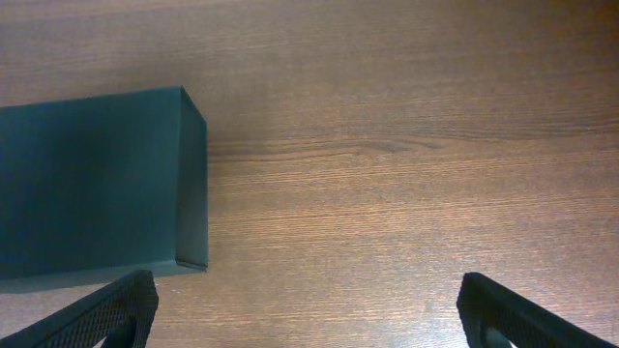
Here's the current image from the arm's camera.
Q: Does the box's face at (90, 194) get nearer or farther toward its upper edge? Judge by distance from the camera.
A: farther
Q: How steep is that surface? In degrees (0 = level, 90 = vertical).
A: 0 degrees
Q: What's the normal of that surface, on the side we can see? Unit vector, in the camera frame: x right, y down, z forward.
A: x=-0.03, y=-0.35, z=-0.94
